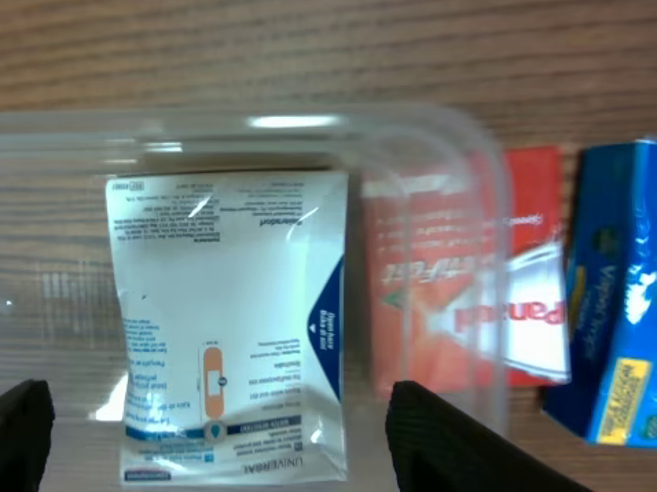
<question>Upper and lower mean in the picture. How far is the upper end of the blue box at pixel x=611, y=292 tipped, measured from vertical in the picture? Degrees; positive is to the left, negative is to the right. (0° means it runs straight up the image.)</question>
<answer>-3</answer>
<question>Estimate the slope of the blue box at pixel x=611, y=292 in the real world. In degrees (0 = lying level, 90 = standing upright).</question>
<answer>8°</answer>
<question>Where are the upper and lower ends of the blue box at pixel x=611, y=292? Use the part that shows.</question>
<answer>x=619, y=142 and x=604, y=446</answer>
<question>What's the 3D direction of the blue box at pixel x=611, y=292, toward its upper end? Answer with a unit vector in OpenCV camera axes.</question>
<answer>x=0.06, y=-1.00, z=0.02</answer>
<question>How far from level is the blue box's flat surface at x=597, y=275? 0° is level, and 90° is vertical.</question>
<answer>89°</answer>
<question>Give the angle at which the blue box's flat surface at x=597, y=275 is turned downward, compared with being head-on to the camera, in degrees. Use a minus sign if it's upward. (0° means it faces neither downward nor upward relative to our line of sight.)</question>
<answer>-8</answer>
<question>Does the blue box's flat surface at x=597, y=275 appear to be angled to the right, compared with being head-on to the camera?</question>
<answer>no</answer>
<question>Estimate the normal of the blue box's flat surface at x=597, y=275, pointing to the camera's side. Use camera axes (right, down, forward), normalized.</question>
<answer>x=-0.97, y=-0.10, z=-0.20</answer>
